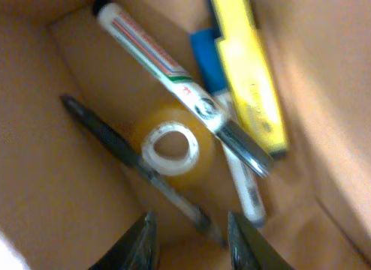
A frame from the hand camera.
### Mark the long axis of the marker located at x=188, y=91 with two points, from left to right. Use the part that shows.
x=95, y=1 and x=269, y=171

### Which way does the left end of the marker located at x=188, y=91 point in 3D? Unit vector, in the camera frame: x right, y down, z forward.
[-0.71, -0.70, 0.01]

